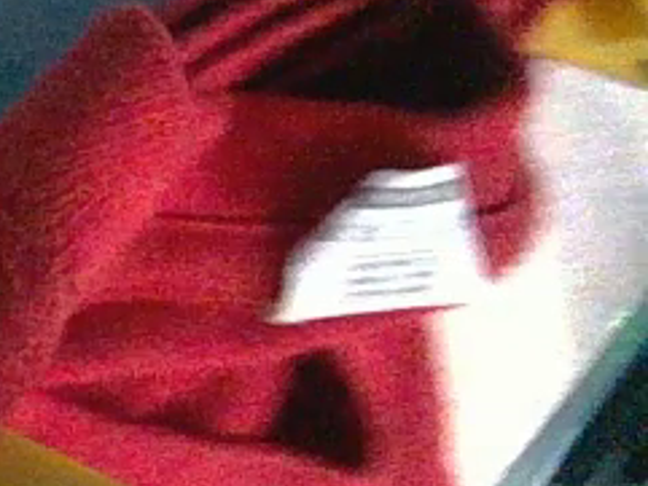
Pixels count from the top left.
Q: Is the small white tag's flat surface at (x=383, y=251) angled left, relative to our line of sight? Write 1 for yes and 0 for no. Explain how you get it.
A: Normal (right, down, forward): [0.57, 0.58, -0.58]
Result: 0
